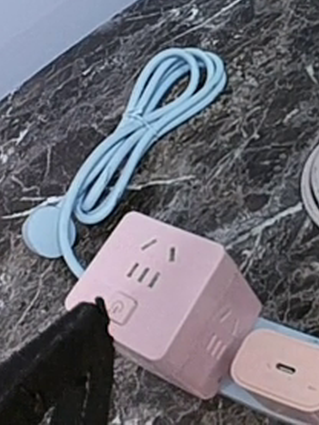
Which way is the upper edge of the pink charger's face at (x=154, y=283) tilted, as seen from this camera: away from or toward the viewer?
Away from the viewer.
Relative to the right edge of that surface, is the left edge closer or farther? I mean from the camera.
Farther.
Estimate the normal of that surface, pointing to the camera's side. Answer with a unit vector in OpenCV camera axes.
(-0.38, -0.57, -0.73)
